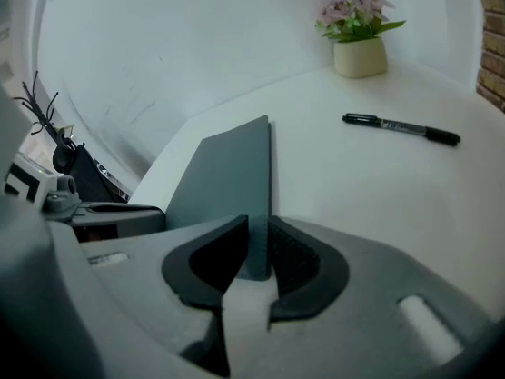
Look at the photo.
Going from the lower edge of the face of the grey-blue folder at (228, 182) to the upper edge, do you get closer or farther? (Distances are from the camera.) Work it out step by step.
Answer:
Normal (right, down, forward): x=-0.44, y=-0.47, z=-0.76
Result: farther
